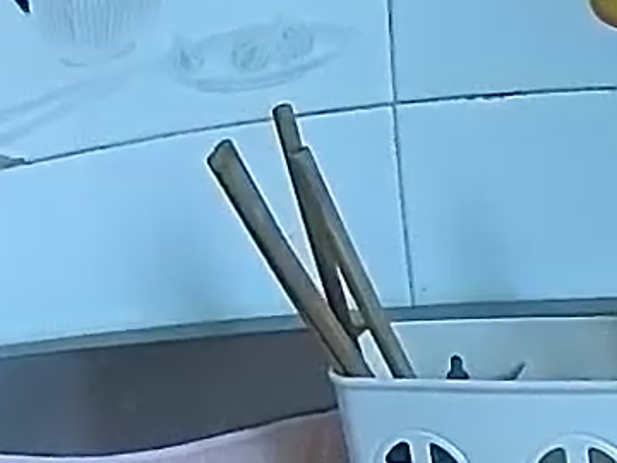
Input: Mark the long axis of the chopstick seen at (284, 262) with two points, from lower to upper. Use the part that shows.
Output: (359, 376) and (213, 146)
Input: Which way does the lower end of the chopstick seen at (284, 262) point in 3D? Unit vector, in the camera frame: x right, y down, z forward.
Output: (0.52, 0.81, 0.26)
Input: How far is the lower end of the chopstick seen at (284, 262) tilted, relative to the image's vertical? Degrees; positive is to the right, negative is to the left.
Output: 32
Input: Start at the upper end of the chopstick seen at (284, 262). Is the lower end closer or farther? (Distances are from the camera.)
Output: farther
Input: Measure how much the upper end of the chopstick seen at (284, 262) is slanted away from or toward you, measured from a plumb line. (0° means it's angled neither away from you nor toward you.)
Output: 3° toward me
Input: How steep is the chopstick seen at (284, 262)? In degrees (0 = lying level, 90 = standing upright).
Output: 67°
